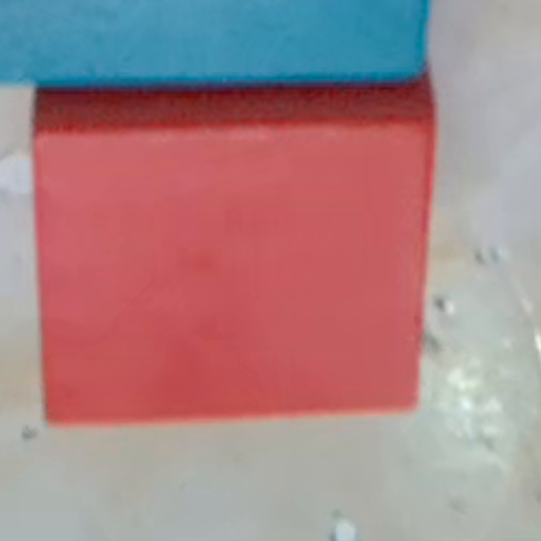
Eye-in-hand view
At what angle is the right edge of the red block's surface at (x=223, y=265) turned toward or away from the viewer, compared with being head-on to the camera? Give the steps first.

Normal (right, down, forward): (0.07, 0.75, -0.66)
Result: 4 degrees away

